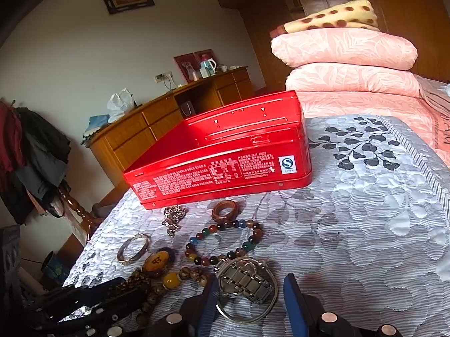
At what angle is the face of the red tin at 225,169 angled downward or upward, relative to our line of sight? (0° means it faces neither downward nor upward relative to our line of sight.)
32° down
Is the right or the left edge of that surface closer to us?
right
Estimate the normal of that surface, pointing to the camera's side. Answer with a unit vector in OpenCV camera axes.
x=-0.26, y=0.51, z=-0.82
